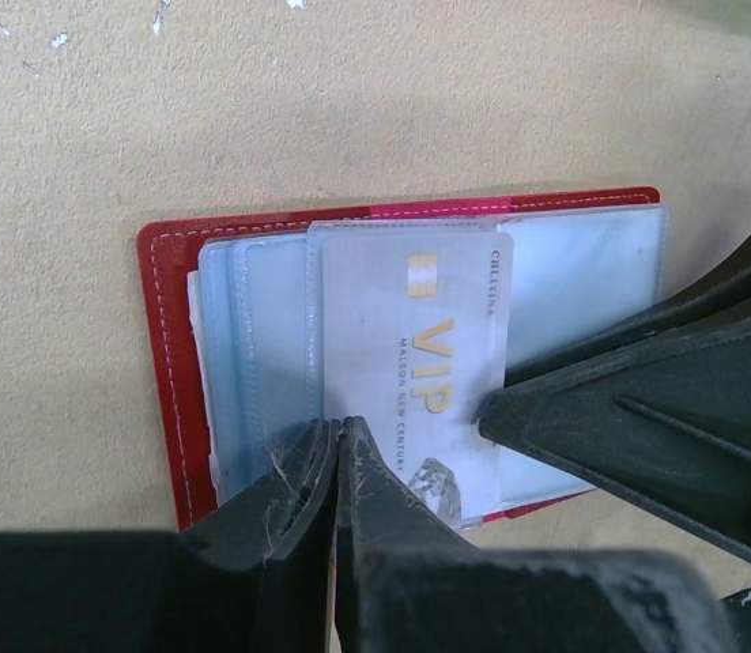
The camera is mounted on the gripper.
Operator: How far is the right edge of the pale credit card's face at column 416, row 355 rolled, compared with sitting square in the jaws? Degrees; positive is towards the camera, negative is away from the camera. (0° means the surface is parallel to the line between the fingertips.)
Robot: -21
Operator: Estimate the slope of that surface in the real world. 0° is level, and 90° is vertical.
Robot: 5°
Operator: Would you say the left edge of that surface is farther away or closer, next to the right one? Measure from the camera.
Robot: Closer
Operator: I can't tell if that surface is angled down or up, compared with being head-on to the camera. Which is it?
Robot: Down
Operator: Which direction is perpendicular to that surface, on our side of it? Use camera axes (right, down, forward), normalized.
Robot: [0.38, 0.25, -0.89]
